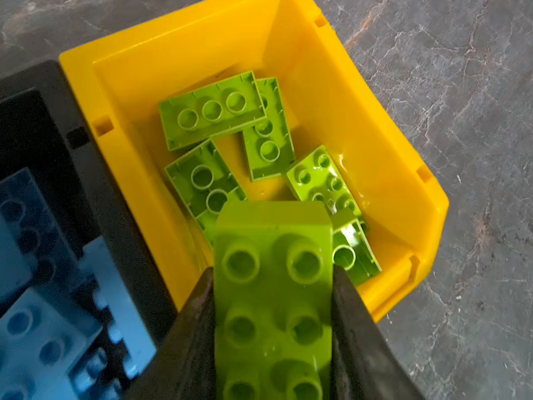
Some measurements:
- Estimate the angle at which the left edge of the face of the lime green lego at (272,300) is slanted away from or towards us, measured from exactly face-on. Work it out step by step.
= Normal (right, down, forward): [-0.04, 0.25, -0.97]
Result: Away by 1°
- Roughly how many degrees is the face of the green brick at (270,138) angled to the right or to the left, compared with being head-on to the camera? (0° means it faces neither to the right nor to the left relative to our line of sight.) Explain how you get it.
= Normal (right, down, forward): [0.18, -0.05, -0.98]
Result: Right by 11°
